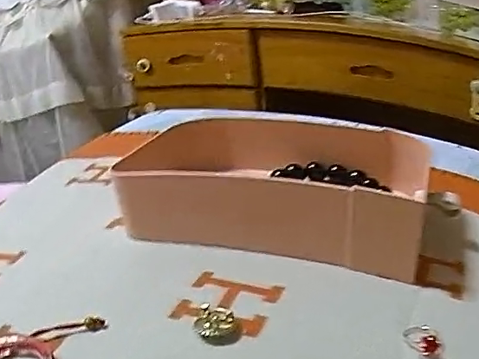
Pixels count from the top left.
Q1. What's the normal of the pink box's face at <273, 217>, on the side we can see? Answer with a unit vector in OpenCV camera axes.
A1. (-0.34, 0.36, -0.87)

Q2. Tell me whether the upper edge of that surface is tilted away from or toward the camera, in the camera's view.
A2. toward

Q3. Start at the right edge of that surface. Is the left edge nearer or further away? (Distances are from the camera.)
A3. further away

